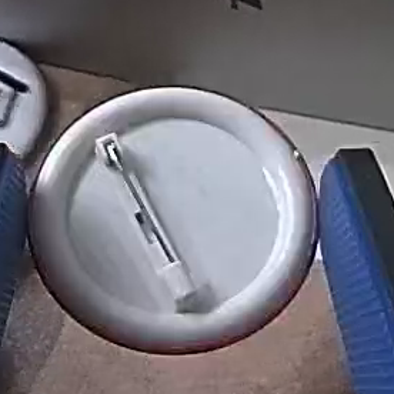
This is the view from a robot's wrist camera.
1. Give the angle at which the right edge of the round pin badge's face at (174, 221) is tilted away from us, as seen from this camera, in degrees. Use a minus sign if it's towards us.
-1
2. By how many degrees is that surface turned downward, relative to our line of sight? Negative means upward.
-22
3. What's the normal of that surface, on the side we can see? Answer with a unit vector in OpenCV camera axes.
x=0.00, y=-0.40, z=-0.92
